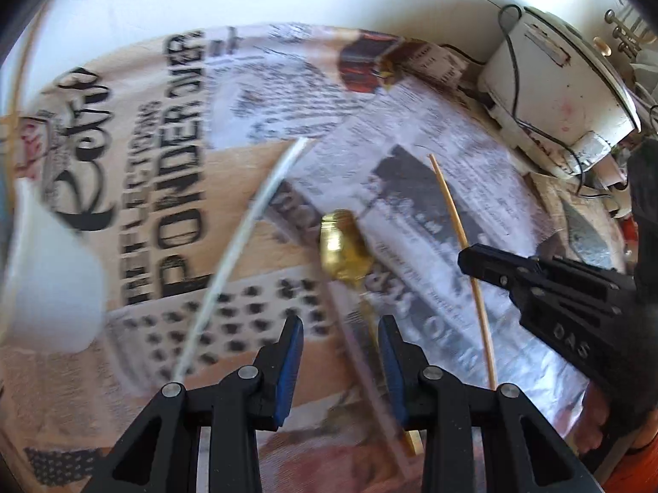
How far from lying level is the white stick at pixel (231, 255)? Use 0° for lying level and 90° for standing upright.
1 degree.

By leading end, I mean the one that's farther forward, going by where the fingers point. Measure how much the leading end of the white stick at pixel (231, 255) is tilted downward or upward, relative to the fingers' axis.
Upward by 50 degrees.

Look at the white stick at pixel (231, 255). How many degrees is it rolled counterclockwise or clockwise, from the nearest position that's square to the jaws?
Clockwise by 24 degrees.

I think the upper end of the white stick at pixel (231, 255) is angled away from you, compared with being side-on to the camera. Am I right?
Yes.

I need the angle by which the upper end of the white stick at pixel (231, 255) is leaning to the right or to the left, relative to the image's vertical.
To the right by 27 degrees.

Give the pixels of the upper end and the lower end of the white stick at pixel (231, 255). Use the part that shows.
(303, 135) and (177, 382)

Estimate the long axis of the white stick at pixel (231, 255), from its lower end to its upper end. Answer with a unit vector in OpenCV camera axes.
[0.34, -0.85, 0.41]

